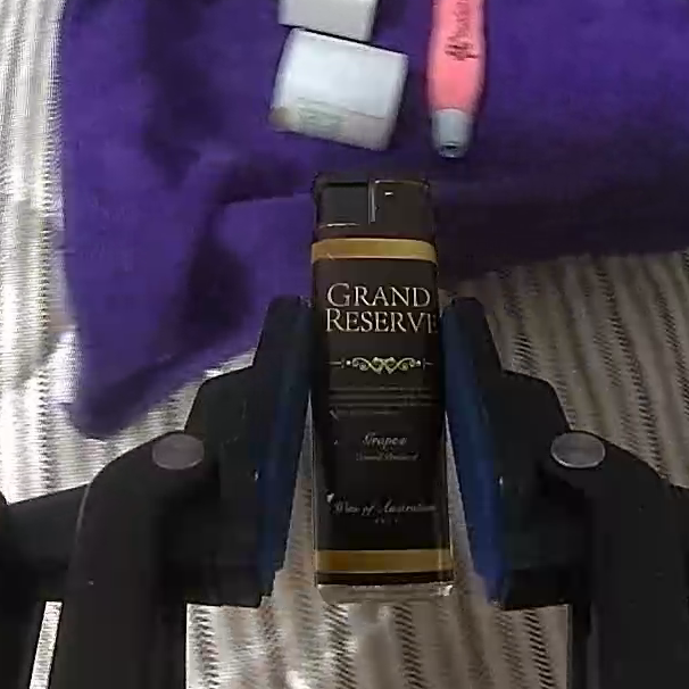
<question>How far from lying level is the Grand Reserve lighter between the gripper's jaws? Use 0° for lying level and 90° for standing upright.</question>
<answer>14°</answer>
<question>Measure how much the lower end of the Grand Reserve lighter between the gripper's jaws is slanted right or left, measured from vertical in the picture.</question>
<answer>0°</answer>
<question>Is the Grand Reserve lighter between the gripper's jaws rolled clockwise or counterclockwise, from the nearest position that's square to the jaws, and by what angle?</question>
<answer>0°</answer>
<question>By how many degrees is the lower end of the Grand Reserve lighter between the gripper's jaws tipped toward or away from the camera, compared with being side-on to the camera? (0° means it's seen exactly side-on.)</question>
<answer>0°</answer>
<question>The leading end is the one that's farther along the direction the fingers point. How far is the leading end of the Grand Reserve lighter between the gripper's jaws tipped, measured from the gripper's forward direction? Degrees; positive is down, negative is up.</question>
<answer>-55</answer>
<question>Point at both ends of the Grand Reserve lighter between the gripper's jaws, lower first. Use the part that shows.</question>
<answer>(376, 589) and (375, 180)</answer>
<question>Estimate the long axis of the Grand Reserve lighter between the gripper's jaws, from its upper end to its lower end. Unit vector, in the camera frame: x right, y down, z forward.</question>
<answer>[-0.01, 1.00, -0.06]</answer>
